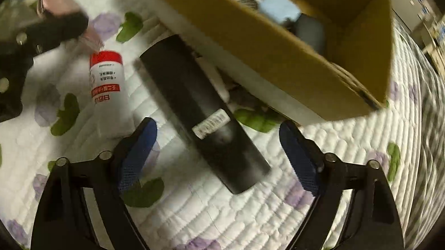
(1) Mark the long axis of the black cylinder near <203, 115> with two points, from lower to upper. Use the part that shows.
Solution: <253, 185> and <158, 41>
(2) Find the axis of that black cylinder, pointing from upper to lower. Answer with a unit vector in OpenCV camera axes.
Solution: [0.55, 0.83, 0.10]
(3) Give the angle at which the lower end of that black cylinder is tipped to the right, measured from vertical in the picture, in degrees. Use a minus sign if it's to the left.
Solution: 33
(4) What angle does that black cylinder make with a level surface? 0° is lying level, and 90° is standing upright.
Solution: 10°.
